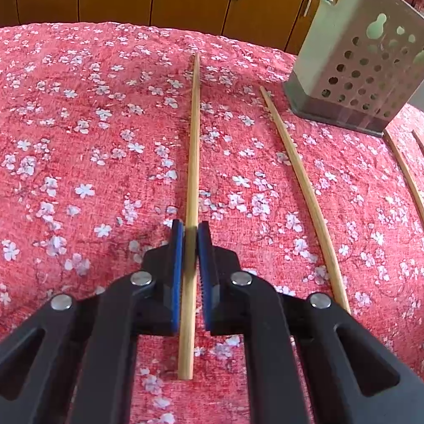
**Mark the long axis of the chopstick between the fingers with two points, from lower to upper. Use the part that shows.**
(185, 379) and (196, 51)

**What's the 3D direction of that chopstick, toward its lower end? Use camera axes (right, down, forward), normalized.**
[0.01, 0.88, -0.48]

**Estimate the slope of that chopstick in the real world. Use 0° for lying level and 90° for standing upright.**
0 degrees

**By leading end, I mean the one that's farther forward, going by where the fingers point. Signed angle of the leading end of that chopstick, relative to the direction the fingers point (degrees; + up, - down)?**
36

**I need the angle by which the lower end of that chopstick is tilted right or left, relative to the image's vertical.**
2 degrees left

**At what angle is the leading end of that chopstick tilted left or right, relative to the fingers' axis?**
3 degrees right

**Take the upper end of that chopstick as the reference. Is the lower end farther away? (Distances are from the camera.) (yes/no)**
No

